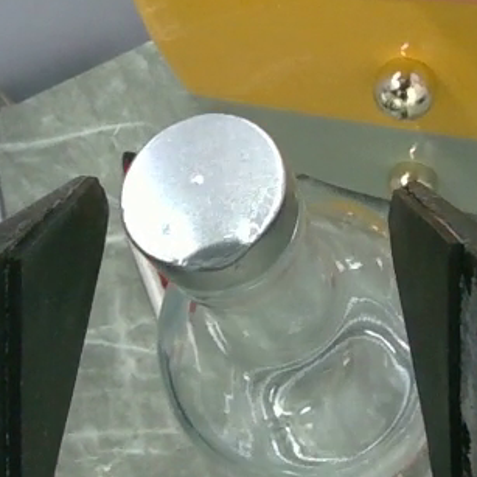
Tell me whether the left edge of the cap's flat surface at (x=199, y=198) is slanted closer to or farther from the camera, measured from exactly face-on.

Farther

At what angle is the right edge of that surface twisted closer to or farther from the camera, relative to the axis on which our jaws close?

12° closer

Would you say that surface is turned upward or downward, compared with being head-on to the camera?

Up

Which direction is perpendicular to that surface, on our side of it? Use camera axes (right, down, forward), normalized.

[-0.25, -0.33, -0.91]

